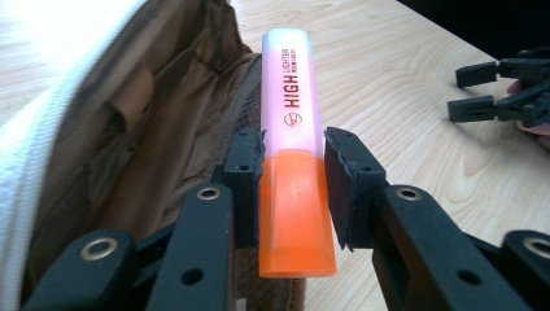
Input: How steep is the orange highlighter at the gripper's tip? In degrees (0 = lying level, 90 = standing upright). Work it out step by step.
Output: Ends: upper (286,28); lower (299,277)
Axis, lower to upper (right, down, forward): [-0.02, -0.89, 0.45]
Up: [0.21, -0.60, -0.77]
Result: 10 degrees
